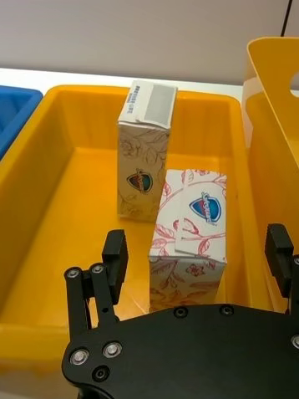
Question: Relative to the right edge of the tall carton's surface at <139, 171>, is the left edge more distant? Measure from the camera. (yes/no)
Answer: yes

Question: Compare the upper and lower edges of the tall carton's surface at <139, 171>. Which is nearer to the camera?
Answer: upper

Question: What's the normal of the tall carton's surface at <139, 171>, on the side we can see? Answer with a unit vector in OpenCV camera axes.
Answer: (-0.20, 0.72, -0.66)

